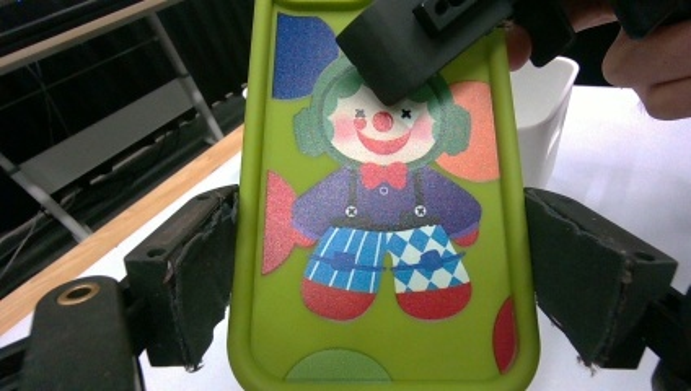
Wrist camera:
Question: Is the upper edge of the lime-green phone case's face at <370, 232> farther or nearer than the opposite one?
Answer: Farther.

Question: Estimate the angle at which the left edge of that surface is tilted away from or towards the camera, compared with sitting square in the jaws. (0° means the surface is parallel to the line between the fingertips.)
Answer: 0°.

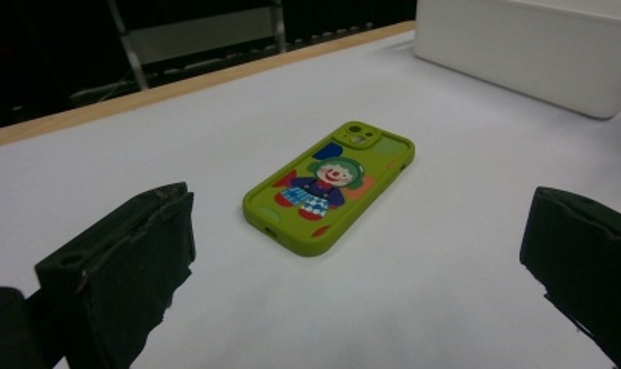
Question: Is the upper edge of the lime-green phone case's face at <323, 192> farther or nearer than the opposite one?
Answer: Farther.

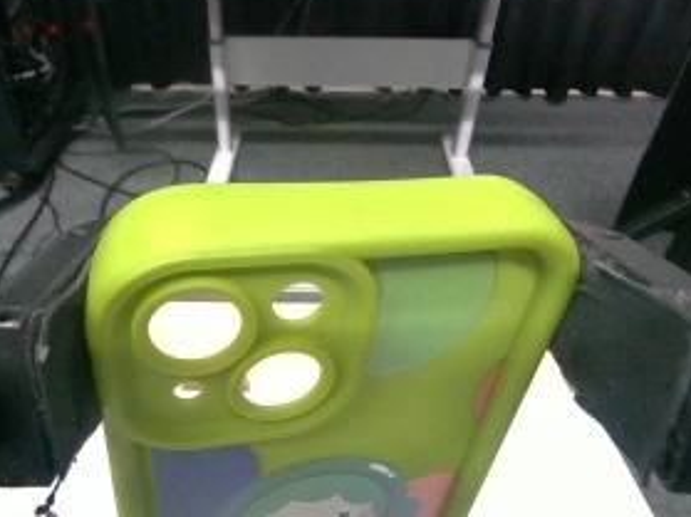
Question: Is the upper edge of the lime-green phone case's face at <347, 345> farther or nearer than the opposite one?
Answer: Nearer.

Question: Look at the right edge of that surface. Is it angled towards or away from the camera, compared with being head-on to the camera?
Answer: Away from the camera.

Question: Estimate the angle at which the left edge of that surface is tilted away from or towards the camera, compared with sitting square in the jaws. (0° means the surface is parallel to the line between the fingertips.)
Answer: 9° towards the camera.

